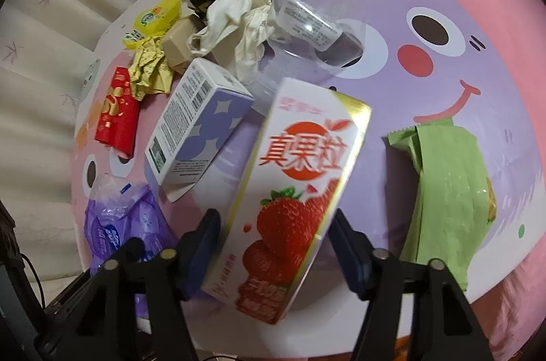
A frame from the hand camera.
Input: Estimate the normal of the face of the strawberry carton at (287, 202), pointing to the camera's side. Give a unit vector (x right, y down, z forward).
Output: (-0.26, -0.05, -0.96)
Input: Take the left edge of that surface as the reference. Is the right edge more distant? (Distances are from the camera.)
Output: No
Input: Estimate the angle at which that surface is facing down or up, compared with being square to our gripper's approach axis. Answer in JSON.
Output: {"direction": "up", "degrees": 24}
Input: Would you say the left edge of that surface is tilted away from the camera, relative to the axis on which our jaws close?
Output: Yes
